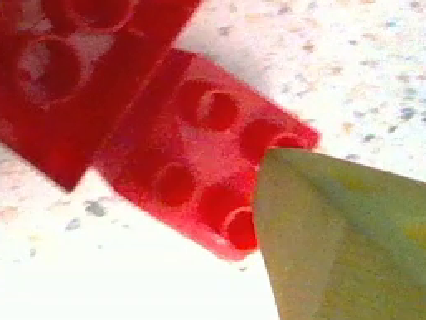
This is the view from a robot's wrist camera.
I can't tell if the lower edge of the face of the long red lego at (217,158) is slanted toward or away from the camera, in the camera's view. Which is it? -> Away
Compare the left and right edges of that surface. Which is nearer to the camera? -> Left
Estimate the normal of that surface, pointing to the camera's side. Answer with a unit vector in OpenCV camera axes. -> x=0.48, y=0.24, z=-0.85
